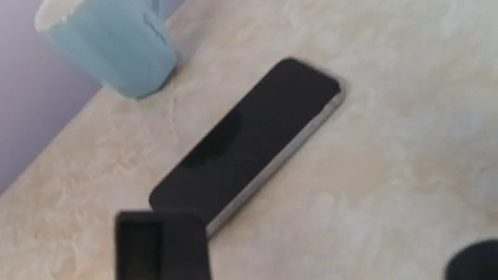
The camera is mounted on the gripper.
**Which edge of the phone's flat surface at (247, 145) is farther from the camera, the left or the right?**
left

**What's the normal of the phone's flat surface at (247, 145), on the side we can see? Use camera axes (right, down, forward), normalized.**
(-0.52, -0.57, -0.64)

